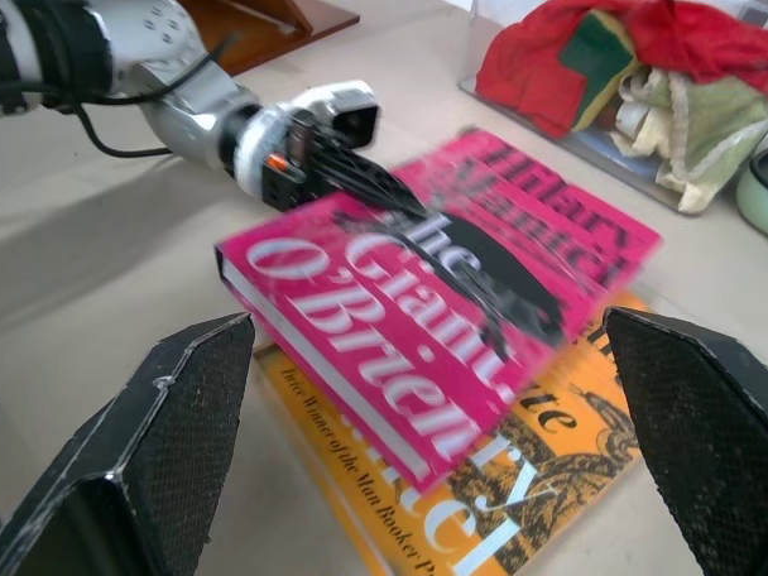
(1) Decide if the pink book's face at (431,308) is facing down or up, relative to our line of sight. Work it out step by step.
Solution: Normal (right, down, forward): x=0.17, y=-0.64, z=-0.75
Result: up
